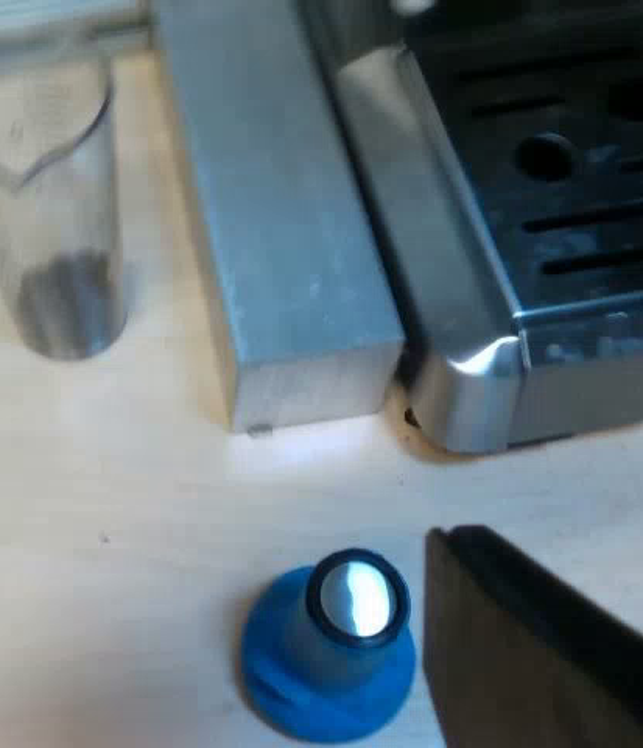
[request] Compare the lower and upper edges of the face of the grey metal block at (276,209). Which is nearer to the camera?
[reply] lower
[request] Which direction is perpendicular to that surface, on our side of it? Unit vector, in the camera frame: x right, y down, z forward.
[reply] (0.10, -0.48, -0.87)
